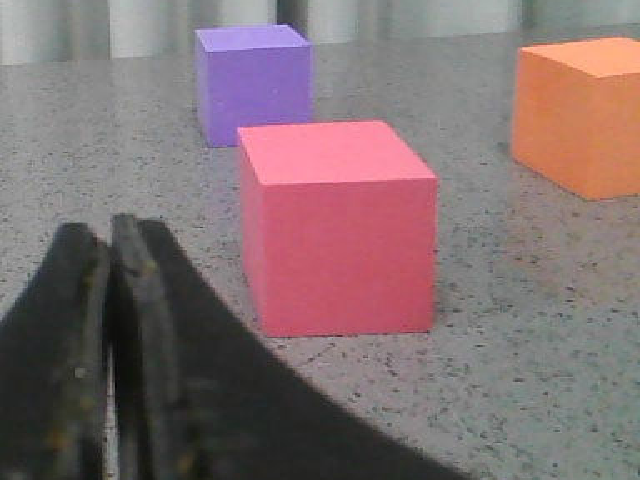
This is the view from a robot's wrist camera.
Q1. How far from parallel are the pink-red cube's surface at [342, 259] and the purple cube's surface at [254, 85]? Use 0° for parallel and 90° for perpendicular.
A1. 5 degrees

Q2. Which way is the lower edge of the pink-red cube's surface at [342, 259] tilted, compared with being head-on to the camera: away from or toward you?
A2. away

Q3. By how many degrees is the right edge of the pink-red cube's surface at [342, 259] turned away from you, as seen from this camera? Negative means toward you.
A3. 14

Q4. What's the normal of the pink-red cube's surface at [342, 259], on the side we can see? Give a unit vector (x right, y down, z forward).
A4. (0.19, 0.46, -0.86)

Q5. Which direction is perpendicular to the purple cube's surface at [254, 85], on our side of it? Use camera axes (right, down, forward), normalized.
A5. (0.28, 0.46, -0.84)

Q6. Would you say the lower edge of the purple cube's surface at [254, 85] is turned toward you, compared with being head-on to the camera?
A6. no

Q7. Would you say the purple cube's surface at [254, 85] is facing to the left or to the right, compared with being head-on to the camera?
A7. right

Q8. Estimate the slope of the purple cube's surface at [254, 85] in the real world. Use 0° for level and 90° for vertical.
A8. 89 degrees

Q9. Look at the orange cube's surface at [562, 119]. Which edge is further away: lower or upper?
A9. lower

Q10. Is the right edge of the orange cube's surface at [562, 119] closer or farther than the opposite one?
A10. closer

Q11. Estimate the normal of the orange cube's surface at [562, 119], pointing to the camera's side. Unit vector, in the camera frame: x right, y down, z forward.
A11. (-0.93, 0.16, -0.34)

